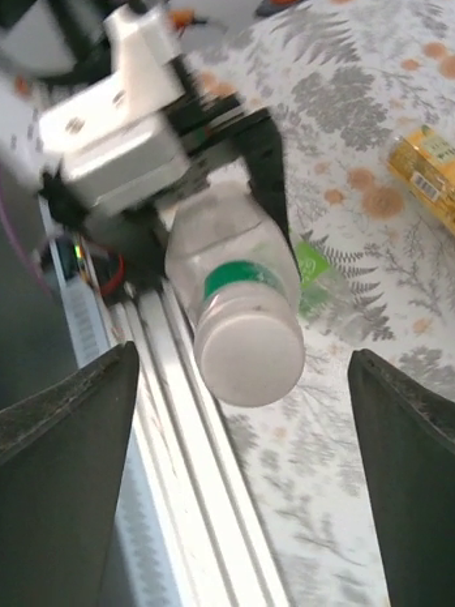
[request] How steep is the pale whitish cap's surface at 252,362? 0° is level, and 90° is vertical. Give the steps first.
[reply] Normal (right, down, forward): (0.06, 0.30, -0.95)
Up: (-0.23, -0.39, -0.89)
Result: 44 degrees
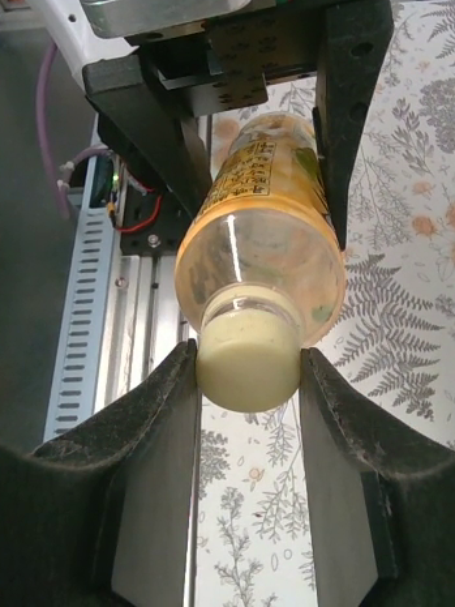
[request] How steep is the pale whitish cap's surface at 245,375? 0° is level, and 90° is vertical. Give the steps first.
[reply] Normal (right, down, forward): (-0.01, 0.50, -0.86)
Up: (-0.13, -0.42, -0.90)
Result: 55 degrees
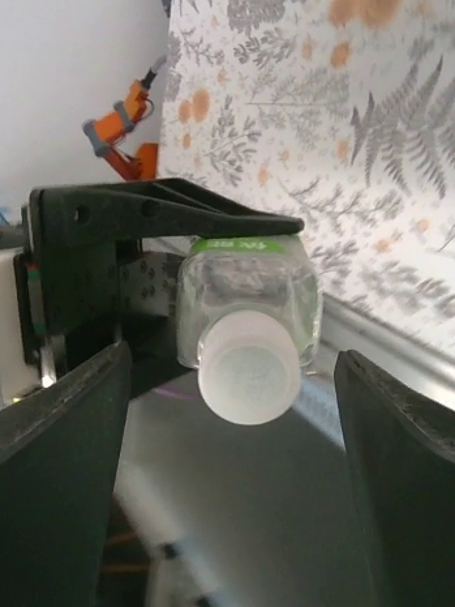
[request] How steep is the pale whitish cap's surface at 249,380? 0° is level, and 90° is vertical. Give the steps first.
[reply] Normal (right, down, forward): (-0.08, 0.31, -0.95)
Up: (-0.83, 0.11, -0.55)
Result: 51 degrees
